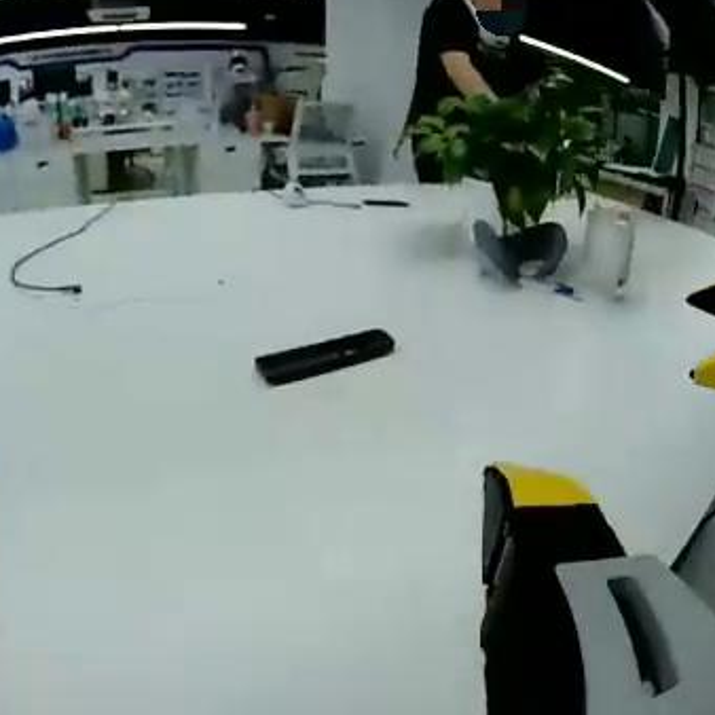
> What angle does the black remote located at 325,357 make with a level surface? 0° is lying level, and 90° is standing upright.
1°
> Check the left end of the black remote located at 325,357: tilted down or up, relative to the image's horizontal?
Down
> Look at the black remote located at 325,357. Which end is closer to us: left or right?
Left
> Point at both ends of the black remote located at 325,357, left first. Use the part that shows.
257,373 and 393,338
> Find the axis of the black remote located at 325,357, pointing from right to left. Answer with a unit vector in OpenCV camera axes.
x=-0.85, y=0.23, z=-0.48
